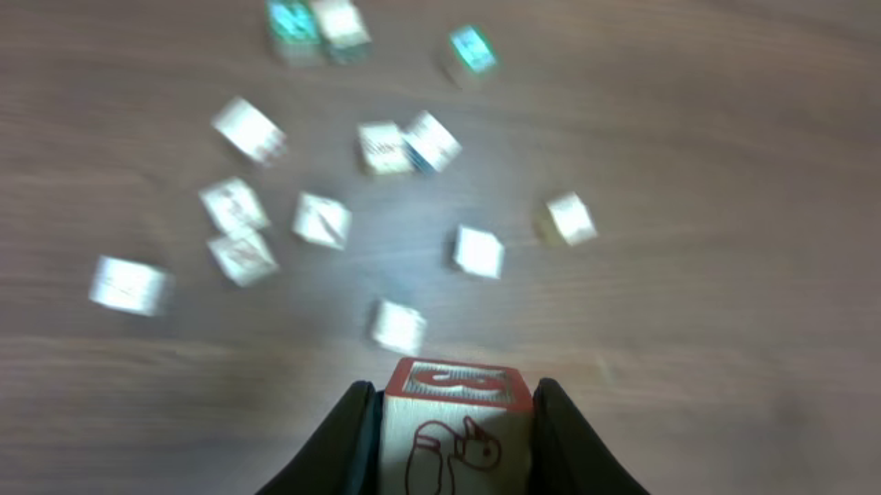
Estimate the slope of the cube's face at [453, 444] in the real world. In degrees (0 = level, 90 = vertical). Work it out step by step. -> Normal (right, down, forward): x=-0.01, y=-0.04, z=-1.00
Up: x=0.24, y=-0.07, z=-0.97
Result: 15 degrees
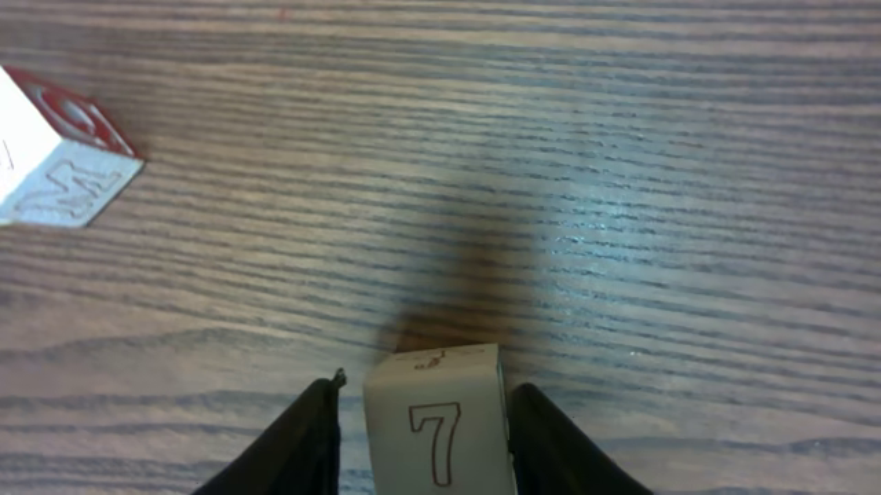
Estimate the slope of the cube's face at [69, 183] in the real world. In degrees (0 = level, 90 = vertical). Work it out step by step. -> Normal (right, down, forward): x=0.70, y=0.71, z=-0.10
Up: x=-0.13, y=-0.05, z=-0.99
Result: 88 degrees
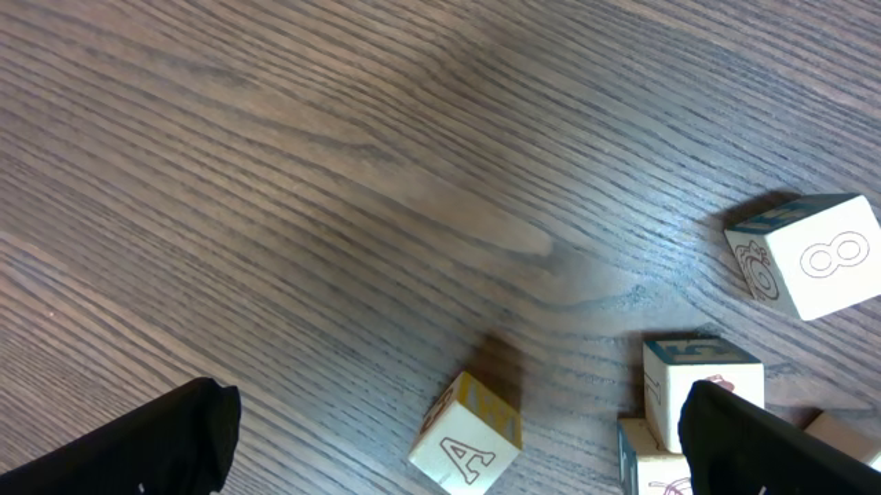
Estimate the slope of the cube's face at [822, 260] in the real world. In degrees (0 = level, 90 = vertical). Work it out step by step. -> Normal (right, down, forward): x=-0.22, y=0.08, z=-0.97
Up: x=-0.16, y=0.07, z=-0.98
Result: 4 degrees
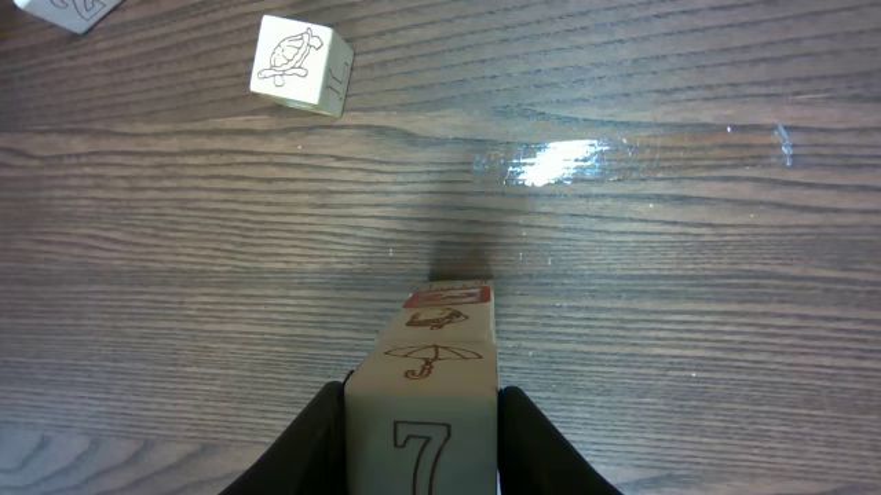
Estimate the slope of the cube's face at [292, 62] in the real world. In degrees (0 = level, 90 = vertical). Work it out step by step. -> Normal (right, down, forward): x=-0.09, y=0.10, z=-0.99
Up: x=-0.12, y=0.08, z=-0.99
Result: 2 degrees
